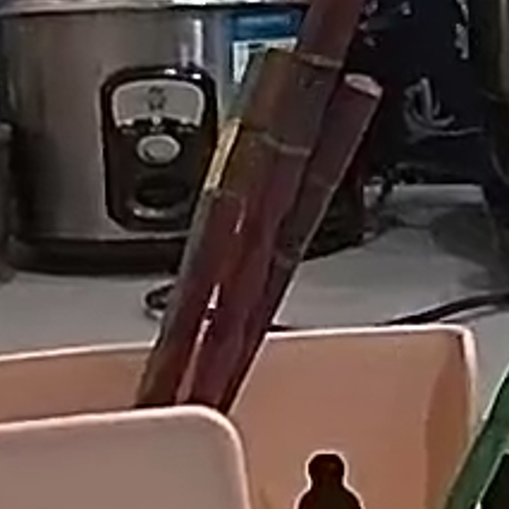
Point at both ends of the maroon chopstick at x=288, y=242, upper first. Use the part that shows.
x=374, y=81 and x=205, y=407
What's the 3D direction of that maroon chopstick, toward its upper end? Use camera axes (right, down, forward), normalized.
[0.41, -0.85, -0.33]
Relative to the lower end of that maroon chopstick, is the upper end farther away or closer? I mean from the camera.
Closer.
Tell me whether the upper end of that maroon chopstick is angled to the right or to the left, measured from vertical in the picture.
Right.
